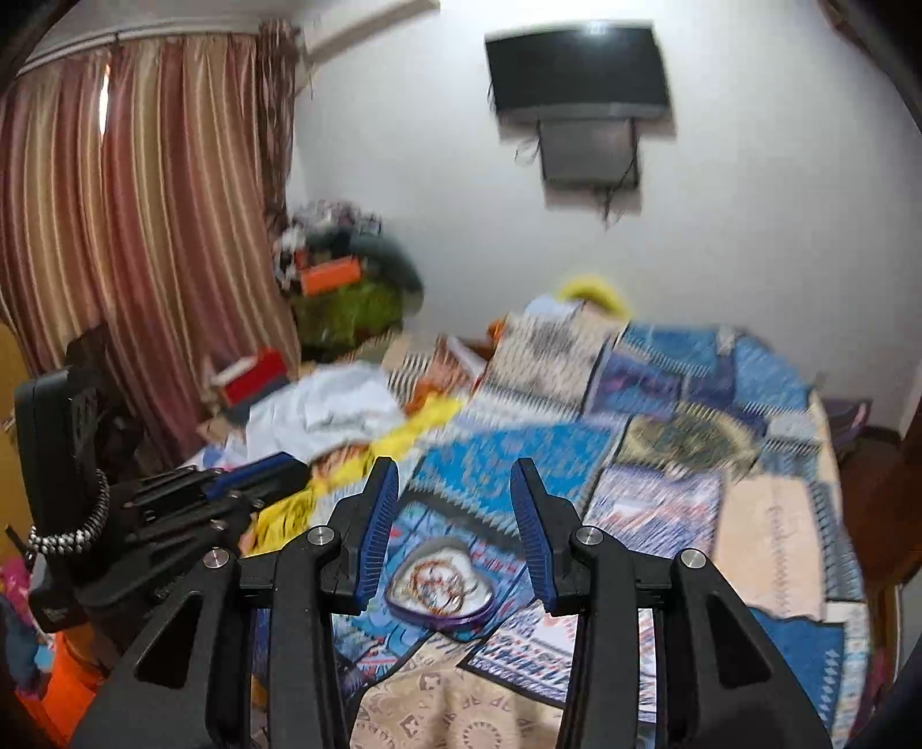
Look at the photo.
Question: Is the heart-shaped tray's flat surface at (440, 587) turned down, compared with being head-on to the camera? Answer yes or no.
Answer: no

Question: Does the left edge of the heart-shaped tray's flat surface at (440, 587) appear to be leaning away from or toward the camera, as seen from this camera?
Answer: away from the camera

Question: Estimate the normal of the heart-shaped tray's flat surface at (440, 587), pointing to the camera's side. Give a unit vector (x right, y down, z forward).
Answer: x=-0.11, y=-0.91, z=-0.39

